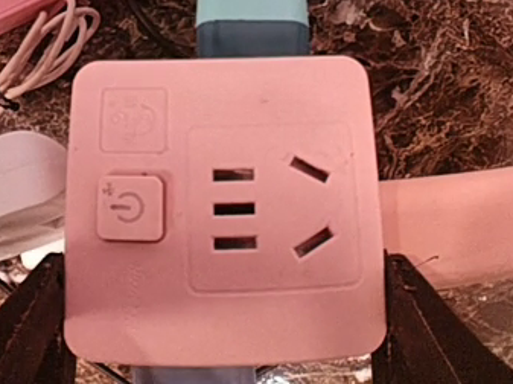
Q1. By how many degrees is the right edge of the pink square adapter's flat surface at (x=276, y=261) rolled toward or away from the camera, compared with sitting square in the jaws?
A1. away from the camera by 1 deg

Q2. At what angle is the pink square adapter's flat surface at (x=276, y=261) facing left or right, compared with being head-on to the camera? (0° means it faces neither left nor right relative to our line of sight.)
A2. right by 6 deg

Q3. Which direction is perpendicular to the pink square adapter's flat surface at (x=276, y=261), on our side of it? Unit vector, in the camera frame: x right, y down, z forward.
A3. (0.06, -0.10, -0.99)

